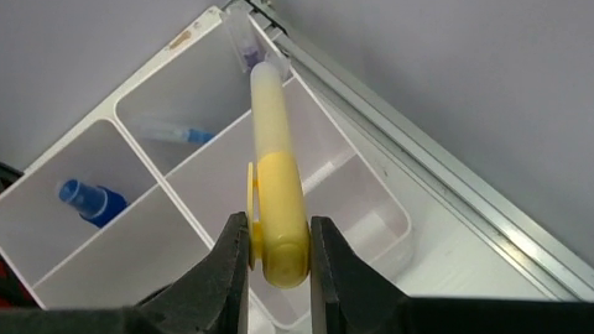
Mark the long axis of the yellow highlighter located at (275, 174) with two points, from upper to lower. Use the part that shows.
(265, 62) and (285, 288)

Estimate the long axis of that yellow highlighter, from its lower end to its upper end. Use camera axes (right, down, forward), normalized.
[-0.09, -0.61, 0.79]

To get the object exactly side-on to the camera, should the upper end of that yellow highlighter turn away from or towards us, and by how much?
Turn it towards us by 56 degrees

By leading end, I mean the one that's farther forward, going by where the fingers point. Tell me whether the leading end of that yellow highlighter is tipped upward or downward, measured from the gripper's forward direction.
Downward

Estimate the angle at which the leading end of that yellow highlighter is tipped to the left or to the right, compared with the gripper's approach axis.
To the left by 4 degrees

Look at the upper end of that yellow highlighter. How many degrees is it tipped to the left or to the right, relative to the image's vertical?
To the left by 5 degrees

